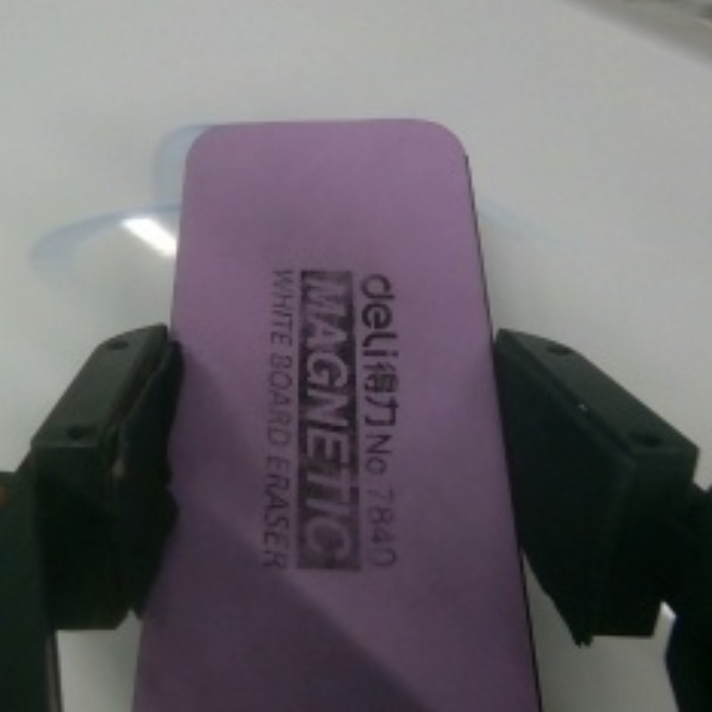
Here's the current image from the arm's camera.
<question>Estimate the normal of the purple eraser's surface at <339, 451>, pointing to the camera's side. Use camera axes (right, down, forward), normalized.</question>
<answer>x=0.07, y=-0.37, z=-0.93</answer>
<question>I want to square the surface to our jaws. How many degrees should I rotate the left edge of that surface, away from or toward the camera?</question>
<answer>turn it 3 degrees toward the camera</answer>
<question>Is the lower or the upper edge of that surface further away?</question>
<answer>upper</answer>
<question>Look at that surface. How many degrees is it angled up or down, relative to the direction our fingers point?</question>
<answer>41 degrees up</answer>
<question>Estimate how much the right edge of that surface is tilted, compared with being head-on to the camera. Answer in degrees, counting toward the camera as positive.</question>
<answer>-3</answer>
